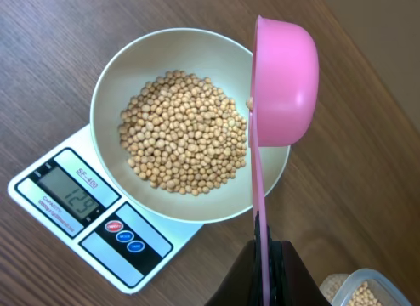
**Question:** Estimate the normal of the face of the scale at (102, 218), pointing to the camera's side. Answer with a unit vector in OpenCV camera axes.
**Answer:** (0.14, -0.06, -0.99)

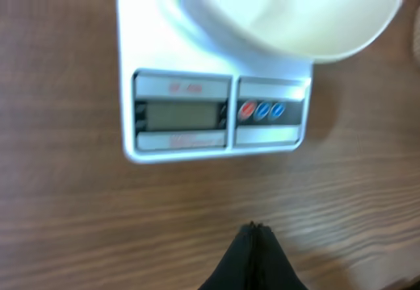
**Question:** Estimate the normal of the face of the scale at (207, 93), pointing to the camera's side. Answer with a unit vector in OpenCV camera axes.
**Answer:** (0.33, 0.26, -0.91)

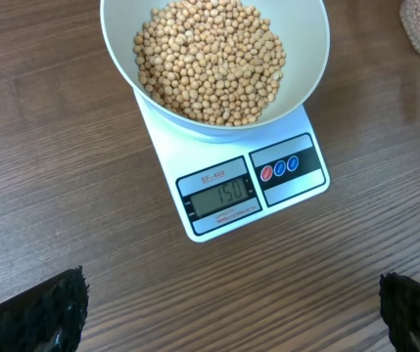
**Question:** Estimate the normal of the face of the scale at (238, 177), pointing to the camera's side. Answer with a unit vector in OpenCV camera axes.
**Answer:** (0.15, -0.04, -0.99)

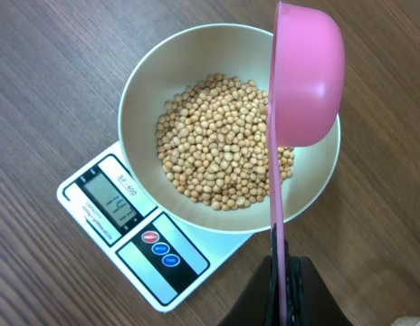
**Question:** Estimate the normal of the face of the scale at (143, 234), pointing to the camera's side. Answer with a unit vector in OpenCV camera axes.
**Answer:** (-0.11, -0.12, -0.99)

